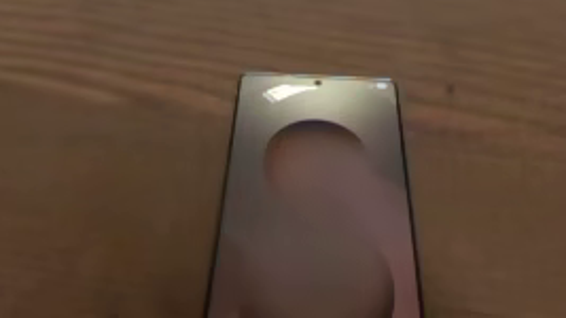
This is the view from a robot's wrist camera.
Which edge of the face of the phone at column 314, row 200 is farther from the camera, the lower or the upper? Upper
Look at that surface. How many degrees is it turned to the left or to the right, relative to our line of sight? Right by 6°
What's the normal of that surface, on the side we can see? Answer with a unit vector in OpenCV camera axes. (0.05, -0.63, -0.77)
